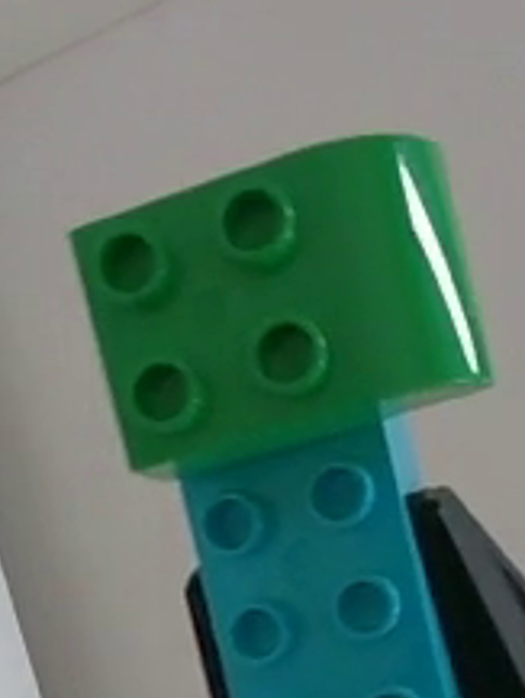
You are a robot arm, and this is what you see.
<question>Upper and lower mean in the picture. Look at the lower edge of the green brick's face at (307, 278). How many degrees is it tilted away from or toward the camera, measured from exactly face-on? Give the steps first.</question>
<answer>Normal (right, down, forward): x=-0.10, y=-0.15, z=-0.98
Result: 12° toward the camera</answer>
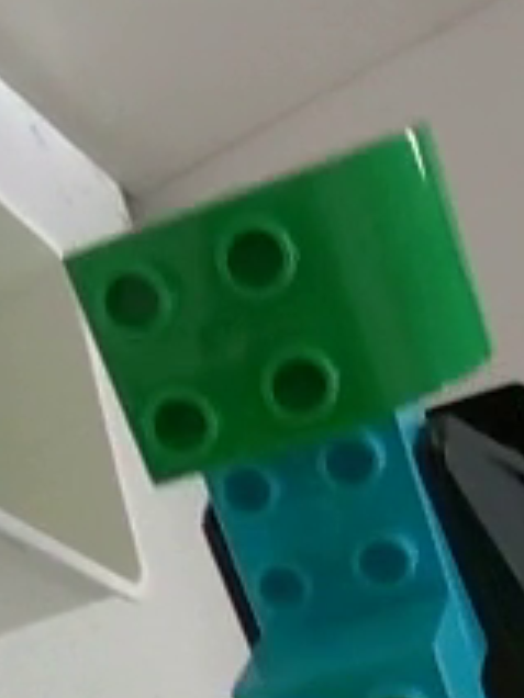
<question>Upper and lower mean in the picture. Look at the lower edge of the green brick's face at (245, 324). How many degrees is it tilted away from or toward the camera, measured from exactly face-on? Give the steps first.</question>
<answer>Normal (right, down, forward): x=-0.07, y=0.17, z=-0.98
Result: 9° away from the camera</answer>
